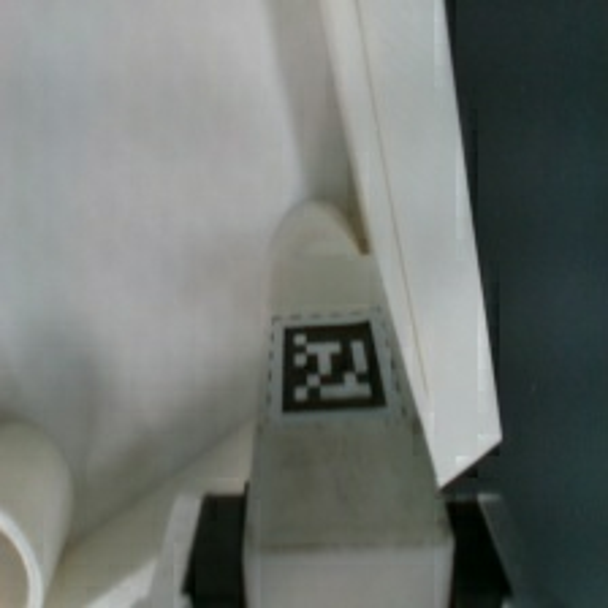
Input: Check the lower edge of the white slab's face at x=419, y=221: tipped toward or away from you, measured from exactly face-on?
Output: away
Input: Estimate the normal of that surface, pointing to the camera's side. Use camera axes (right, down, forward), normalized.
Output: [0.05, 0.41, -0.91]
